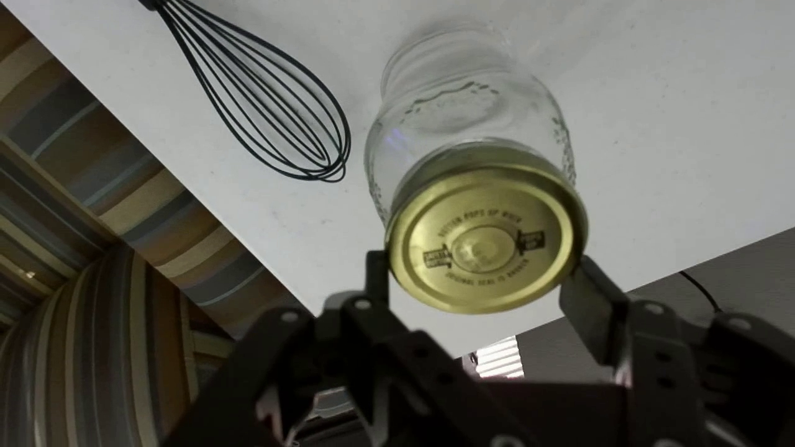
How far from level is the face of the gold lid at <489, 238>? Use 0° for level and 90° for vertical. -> 8 deg
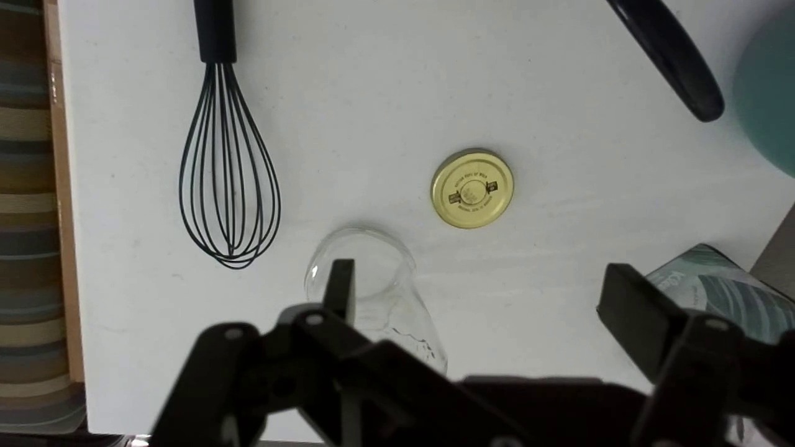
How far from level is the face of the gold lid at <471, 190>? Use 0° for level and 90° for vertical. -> 1 deg
